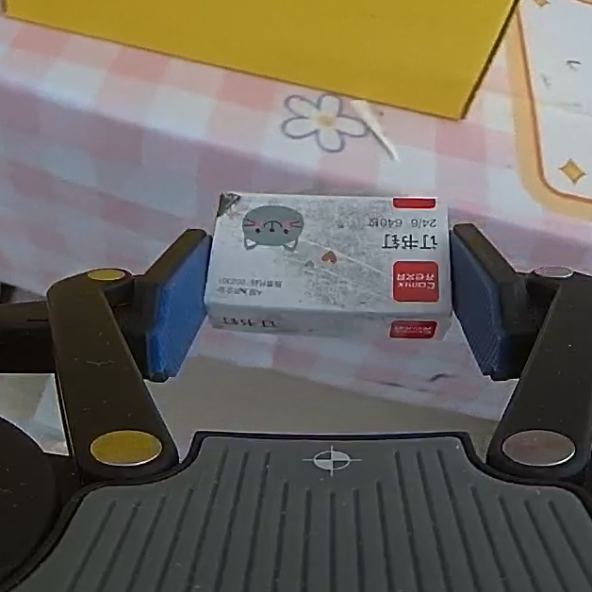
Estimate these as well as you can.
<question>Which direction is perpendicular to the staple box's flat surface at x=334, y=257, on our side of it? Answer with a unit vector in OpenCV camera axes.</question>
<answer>(-0.05, -0.41, -0.91)</answer>
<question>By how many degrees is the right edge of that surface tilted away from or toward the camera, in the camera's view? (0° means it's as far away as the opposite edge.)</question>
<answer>1° toward.</answer>
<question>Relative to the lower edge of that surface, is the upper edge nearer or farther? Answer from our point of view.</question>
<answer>Farther.</answer>
